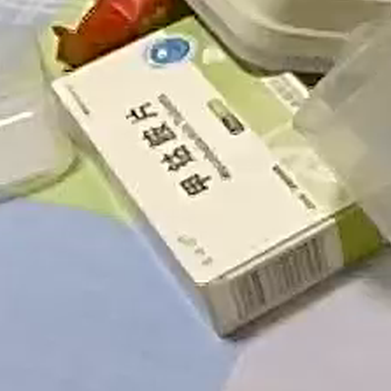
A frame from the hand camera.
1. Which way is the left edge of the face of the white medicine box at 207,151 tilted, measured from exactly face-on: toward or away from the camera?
Away from the camera.
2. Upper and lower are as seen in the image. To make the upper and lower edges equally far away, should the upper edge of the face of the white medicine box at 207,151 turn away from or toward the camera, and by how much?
Turn it 47 degrees toward the camera.
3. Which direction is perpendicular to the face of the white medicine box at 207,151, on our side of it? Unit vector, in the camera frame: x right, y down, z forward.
(-0.23, -0.69, -0.69)
